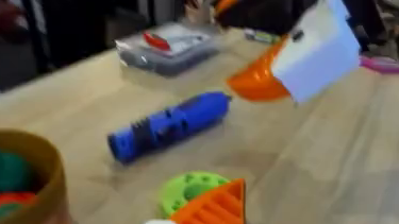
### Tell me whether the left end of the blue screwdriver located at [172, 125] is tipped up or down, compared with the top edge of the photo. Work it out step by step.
Ends: left [112, 152]; right [231, 98]
Result: down

